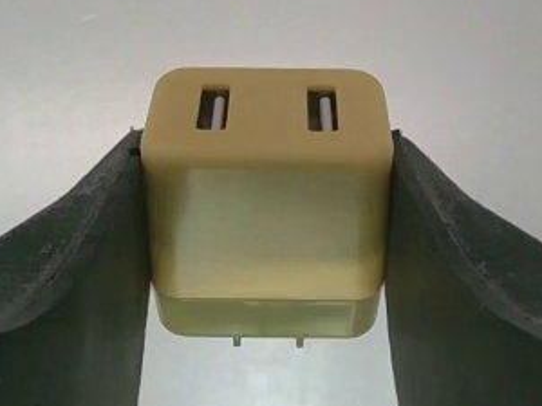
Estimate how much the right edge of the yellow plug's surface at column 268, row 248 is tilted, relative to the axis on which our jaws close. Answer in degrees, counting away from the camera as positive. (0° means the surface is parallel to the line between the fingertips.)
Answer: 0
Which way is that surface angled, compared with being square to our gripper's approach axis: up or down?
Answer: Up
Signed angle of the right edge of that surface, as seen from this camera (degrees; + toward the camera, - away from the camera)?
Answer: 1
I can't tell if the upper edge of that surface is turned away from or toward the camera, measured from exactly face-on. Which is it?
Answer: Toward
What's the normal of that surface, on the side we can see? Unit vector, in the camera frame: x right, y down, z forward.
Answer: (-0.01, 0.61, -0.79)
